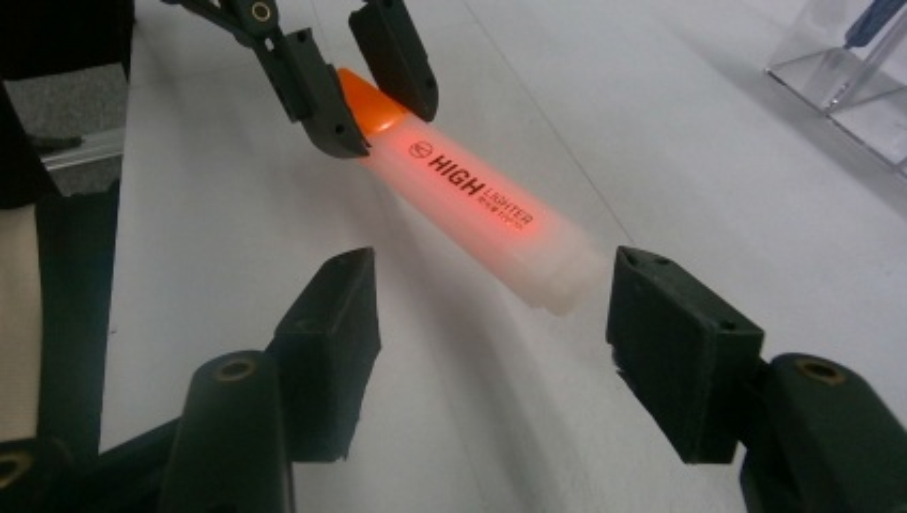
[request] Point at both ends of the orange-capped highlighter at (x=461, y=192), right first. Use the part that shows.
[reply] (x=587, y=297) and (x=330, y=83)
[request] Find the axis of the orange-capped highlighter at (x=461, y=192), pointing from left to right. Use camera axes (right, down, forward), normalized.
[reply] [0.66, 0.62, -0.43]
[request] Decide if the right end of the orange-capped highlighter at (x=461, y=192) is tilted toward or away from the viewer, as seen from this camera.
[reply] Toward the viewer
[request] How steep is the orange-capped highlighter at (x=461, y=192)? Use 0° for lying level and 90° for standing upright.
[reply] 0°
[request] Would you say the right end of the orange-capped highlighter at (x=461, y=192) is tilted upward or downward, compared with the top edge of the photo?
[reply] Downward
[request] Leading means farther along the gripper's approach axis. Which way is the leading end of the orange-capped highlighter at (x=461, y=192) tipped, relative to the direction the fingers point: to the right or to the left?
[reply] To the left
